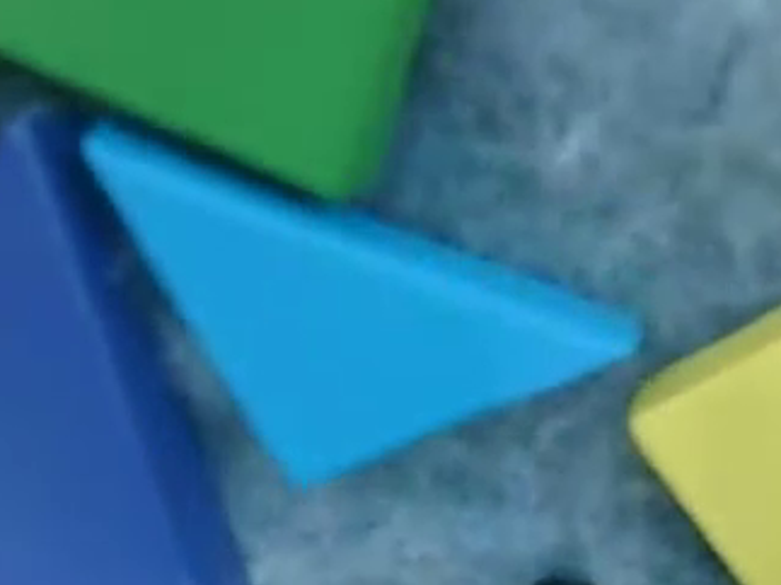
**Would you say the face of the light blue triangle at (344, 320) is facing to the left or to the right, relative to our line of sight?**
to the left

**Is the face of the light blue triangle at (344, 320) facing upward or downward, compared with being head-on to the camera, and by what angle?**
21 degrees downward

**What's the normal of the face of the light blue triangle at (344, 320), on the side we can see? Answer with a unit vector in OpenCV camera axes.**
(-0.27, 0.32, -0.91)

